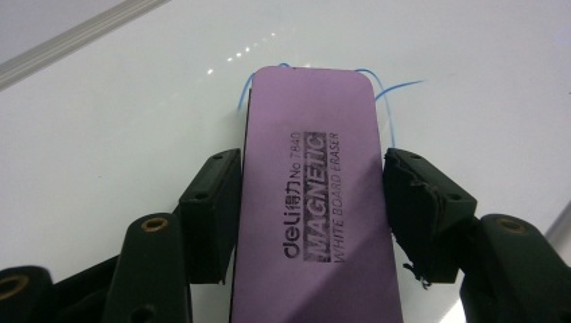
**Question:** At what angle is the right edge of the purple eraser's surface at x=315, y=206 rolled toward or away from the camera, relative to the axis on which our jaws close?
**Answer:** 2 degrees away

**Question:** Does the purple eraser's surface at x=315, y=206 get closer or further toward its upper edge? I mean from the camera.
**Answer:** Further

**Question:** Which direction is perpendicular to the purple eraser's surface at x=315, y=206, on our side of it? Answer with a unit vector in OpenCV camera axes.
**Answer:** x=0.04, y=-0.42, z=-0.91

